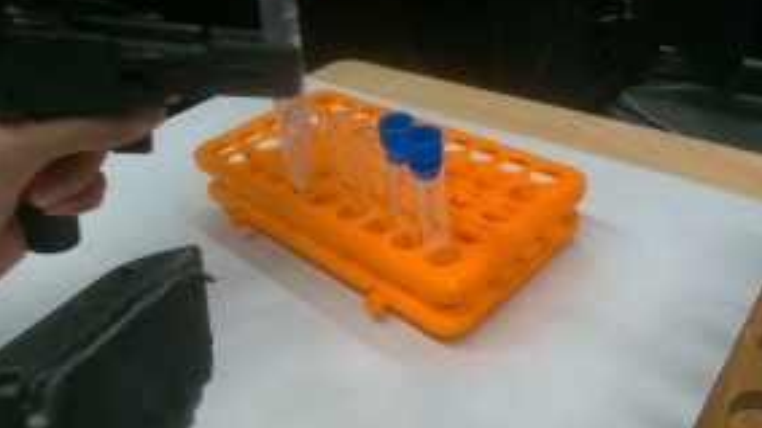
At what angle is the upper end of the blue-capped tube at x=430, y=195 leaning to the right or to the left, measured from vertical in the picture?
to the left by 7 degrees

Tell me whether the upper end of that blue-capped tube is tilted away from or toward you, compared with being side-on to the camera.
toward me

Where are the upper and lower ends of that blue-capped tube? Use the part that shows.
x=421, y=124 and x=439, y=265

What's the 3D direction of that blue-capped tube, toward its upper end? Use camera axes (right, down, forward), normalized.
(-0.15, -0.73, -0.66)

